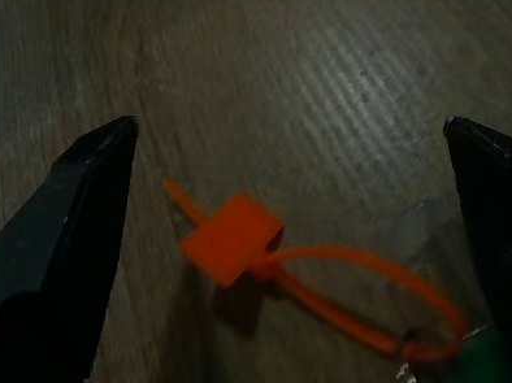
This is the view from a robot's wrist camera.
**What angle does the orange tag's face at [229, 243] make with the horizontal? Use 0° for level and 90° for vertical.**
9°

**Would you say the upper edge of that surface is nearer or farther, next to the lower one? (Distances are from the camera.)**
farther

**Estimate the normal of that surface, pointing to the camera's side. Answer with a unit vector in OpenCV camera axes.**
(-0.28, -0.50, -0.82)

